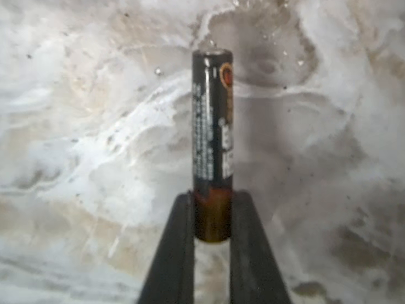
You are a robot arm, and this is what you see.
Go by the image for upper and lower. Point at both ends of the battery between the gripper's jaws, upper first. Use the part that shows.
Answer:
(213, 49) and (210, 242)
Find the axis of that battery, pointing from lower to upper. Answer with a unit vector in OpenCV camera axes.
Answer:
x=0.01, y=-0.96, z=-0.27
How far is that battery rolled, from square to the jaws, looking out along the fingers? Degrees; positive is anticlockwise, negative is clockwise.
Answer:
-1
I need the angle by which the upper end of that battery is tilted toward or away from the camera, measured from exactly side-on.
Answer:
15° toward the camera
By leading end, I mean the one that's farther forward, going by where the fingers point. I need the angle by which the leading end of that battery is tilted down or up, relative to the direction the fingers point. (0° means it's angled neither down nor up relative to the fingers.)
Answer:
58° up
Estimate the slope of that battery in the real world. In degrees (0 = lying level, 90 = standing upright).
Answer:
5°
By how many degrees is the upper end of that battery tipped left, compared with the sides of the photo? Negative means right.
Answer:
-1
